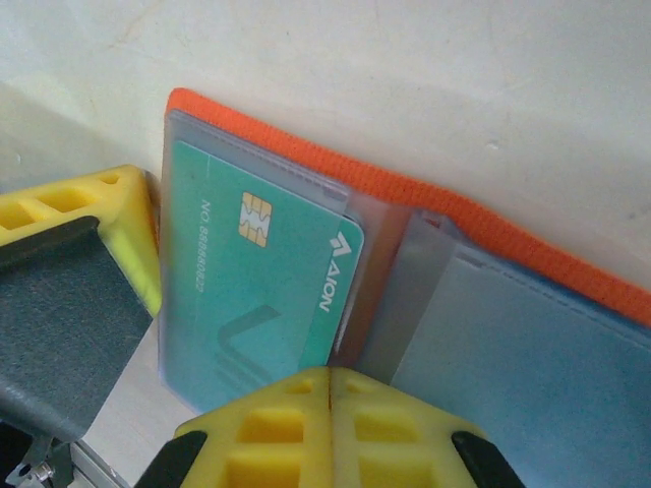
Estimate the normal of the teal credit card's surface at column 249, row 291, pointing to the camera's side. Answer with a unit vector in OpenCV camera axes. (-0.50, 0.30, -0.81)
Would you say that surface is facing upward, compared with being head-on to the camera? No.
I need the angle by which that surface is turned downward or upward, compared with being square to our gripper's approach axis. Up by 6°.
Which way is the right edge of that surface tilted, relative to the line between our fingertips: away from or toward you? Toward.
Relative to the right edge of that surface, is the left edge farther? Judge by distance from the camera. Yes.
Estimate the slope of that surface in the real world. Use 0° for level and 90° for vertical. 2°.
